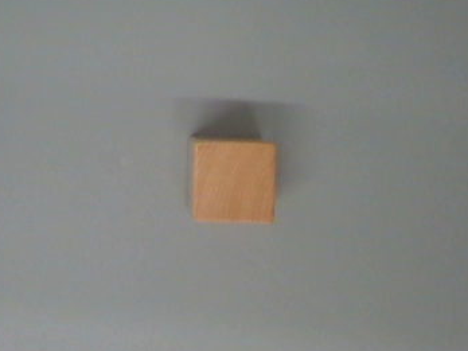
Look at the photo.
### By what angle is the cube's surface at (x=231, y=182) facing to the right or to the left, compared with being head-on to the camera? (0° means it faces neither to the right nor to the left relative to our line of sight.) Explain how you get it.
Normal (right, down, forward): x=0.12, y=0.11, z=-0.99
Result: to the right by 7 degrees

